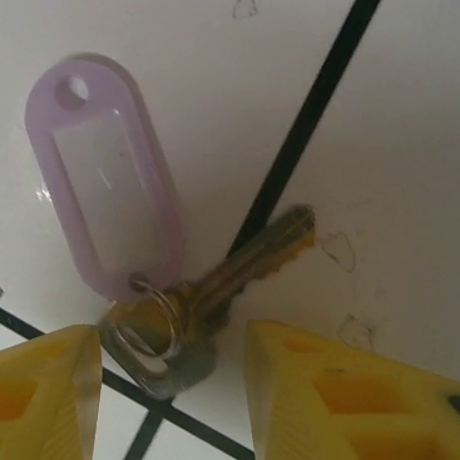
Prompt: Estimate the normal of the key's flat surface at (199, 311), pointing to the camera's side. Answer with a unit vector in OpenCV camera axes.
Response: (-0.09, 0.35, -0.93)

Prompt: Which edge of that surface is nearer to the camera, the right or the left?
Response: Right

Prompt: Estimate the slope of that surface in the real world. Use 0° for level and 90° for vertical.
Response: 3°

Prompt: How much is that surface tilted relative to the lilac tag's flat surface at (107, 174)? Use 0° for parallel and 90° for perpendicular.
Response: 3°

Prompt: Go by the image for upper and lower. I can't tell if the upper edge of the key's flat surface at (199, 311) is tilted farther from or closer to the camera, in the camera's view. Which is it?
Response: Closer

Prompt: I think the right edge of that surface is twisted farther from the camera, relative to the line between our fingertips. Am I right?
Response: No

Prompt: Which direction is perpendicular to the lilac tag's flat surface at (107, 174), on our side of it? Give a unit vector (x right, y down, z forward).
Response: (-0.13, 0.32, -0.94)

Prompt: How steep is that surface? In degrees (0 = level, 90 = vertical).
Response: 0°

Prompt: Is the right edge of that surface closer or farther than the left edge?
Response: Closer

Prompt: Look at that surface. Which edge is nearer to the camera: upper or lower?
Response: Upper

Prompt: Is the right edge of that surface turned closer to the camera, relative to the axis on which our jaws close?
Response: Yes

